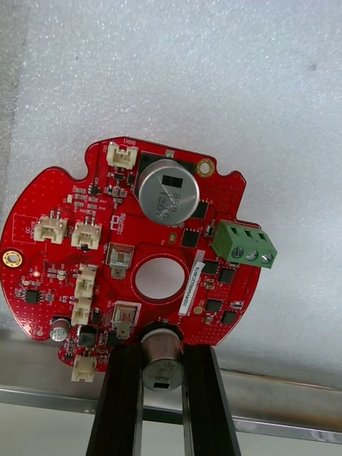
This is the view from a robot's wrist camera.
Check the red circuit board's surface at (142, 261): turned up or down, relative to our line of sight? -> Down.
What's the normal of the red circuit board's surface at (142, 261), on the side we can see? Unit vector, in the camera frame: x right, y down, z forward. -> x=0.12, y=0.39, z=-0.91
